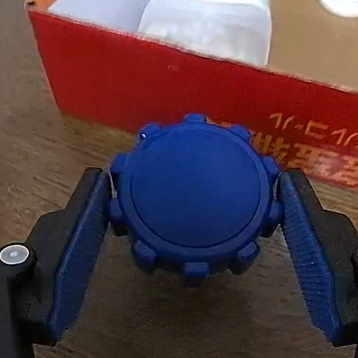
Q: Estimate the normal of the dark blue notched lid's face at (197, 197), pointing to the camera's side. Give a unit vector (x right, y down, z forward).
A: [0.02, -0.40, -0.92]
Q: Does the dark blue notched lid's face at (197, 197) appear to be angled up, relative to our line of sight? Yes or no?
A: yes
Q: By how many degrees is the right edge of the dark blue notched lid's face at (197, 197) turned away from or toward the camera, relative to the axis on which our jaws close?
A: away from the camera by 3 degrees
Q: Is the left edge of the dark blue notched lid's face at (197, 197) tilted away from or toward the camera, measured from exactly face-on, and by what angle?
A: toward the camera by 4 degrees
